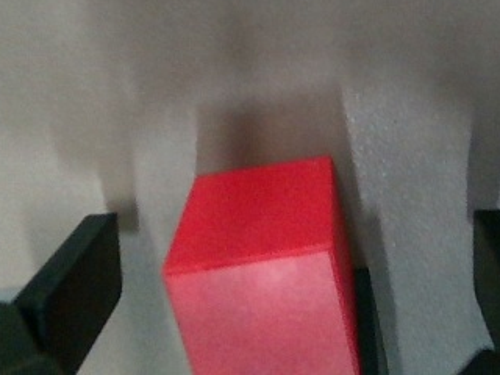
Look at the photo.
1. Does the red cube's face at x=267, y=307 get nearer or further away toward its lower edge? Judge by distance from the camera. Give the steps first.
Normal (right, down, forward): x=-0.10, y=0.50, z=-0.86
Result: Further away.
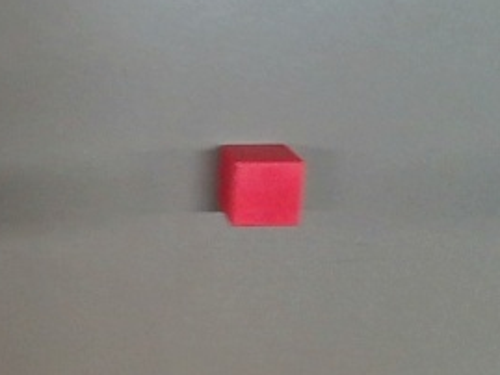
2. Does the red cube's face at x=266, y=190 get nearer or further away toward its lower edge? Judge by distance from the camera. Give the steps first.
Normal (right, down, forward): x=0.15, y=0.18, z=-0.97
Result: Further away.
